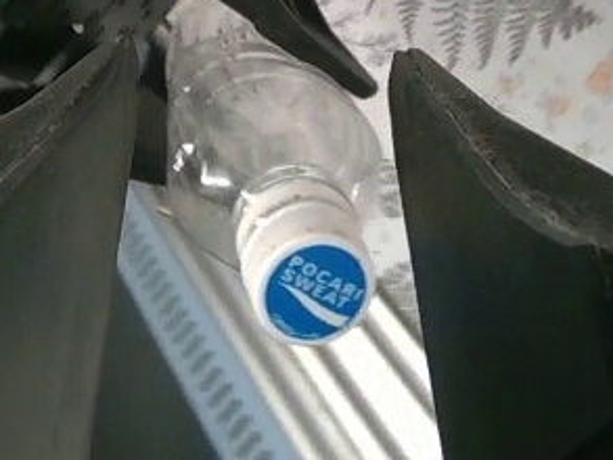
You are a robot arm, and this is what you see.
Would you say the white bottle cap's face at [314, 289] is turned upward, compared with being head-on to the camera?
No.
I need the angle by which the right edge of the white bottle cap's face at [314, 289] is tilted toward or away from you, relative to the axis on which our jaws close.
Away by 9 degrees.
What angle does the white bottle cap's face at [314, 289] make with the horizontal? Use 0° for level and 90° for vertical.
55 degrees.
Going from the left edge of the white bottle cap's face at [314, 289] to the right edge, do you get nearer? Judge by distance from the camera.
No.
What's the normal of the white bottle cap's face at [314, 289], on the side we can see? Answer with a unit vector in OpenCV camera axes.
x=0.18, y=0.43, z=-0.89
